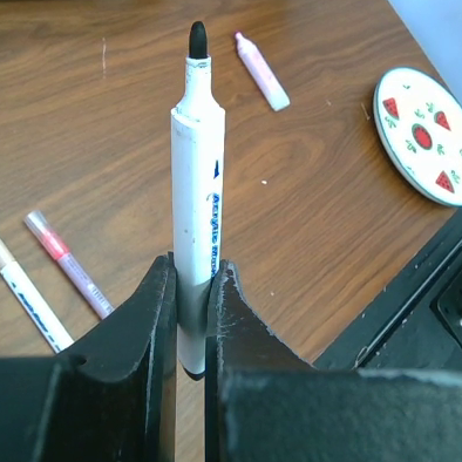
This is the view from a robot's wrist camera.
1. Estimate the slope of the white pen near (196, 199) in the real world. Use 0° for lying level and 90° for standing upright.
47 degrees
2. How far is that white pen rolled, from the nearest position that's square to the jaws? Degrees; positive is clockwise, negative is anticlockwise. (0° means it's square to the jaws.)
2
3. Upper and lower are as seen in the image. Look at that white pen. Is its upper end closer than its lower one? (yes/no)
yes
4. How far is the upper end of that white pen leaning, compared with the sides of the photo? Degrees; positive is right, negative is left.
1
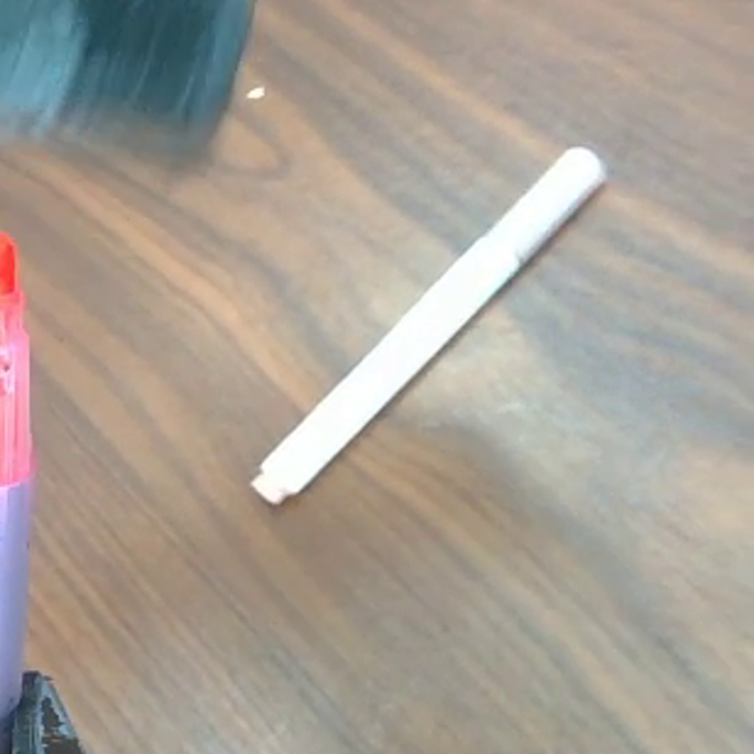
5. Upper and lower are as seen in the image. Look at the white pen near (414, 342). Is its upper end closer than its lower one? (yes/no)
no
